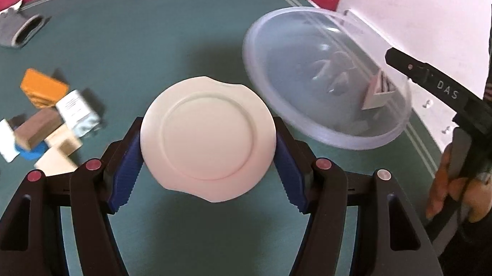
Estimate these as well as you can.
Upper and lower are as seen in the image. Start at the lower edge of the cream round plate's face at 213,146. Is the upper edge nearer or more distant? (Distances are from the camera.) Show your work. Normal (right, down, forward): x=0.17, y=-0.21, z=-0.96
Result: more distant
